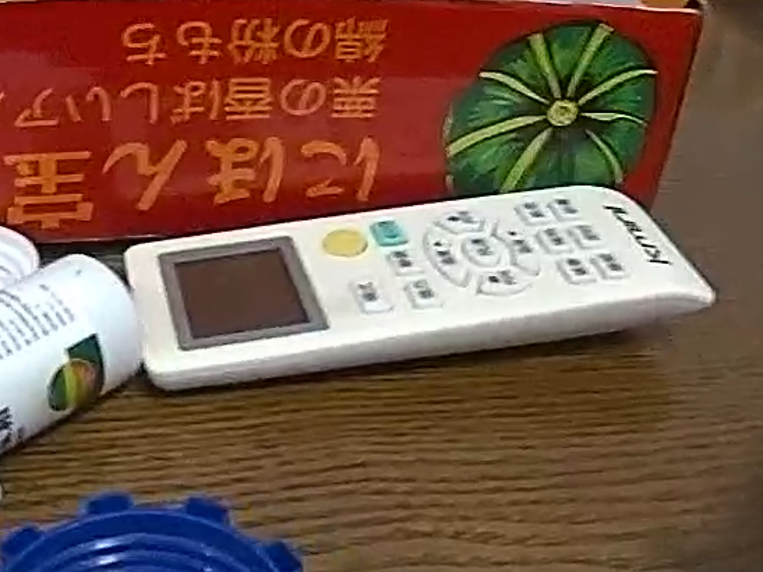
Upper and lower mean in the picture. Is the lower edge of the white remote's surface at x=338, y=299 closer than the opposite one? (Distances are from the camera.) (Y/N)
Y

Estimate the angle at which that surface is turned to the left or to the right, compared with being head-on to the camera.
1° right

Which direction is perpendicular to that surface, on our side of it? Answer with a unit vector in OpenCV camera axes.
x=0.04, y=-0.79, z=-0.61

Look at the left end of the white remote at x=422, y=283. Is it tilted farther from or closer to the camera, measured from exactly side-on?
Closer

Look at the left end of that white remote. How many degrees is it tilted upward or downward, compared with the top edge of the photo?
9° down

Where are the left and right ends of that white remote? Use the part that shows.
x=134, y=331 and x=707, y=236

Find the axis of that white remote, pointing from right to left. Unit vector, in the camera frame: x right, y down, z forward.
x=-0.95, y=0.16, z=-0.28

